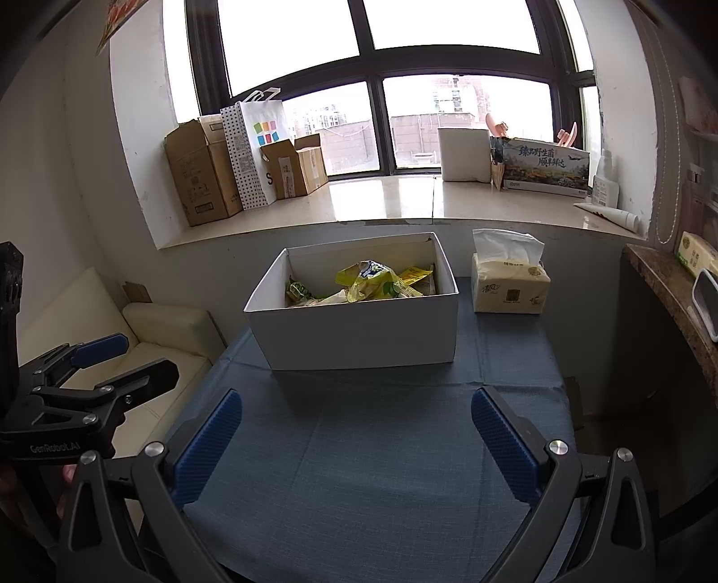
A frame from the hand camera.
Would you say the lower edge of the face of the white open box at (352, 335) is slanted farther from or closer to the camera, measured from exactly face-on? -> farther from the camera
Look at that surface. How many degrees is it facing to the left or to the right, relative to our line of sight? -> 7° to the left
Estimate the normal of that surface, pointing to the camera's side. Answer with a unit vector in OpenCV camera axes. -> x=-0.07, y=0.54, z=-0.84
